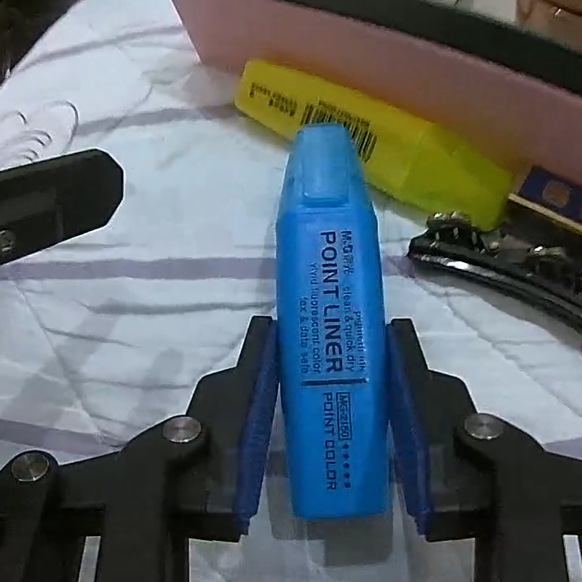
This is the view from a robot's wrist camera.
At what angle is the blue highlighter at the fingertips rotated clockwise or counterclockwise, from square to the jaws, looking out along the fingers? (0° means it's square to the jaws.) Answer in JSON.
{"direction": "CCW", "degrees": 5}
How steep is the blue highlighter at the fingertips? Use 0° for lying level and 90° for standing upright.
5°.
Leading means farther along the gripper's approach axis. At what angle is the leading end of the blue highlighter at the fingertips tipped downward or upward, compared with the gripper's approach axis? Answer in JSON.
{"direction": "up", "degrees": 48}
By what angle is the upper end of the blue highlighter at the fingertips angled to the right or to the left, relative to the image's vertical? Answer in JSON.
{"direction": "left", "degrees": 4}
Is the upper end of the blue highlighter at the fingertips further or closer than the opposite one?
Further.
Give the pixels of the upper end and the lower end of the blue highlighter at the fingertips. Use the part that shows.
x=316, y=124 and x=340, y=517
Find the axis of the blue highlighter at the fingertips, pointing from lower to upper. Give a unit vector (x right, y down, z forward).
[-0.03, -0.95, 0.31]
